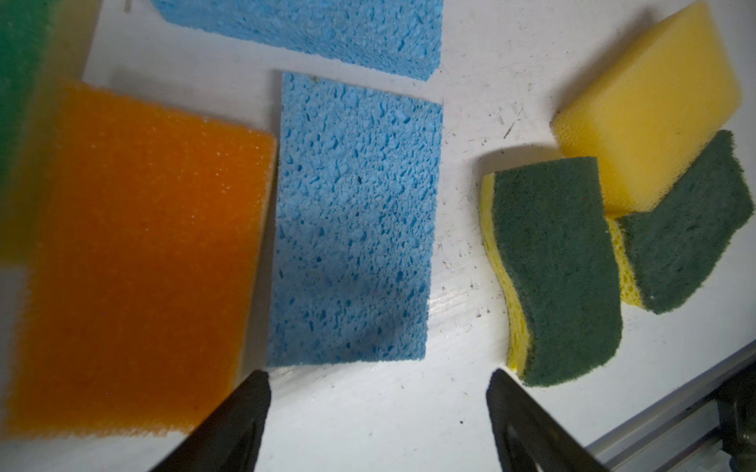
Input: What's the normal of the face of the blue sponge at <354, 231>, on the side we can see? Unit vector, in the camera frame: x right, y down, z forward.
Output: [0.24, 0.06, -0.97]
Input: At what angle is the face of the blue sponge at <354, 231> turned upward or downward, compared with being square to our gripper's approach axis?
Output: up by 24°
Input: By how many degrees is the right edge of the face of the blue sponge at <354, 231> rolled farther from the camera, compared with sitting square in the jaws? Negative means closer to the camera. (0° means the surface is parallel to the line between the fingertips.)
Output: 13
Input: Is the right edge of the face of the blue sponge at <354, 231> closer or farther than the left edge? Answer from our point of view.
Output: farther
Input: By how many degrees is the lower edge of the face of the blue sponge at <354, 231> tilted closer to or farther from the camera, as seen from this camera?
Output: farther by 2°
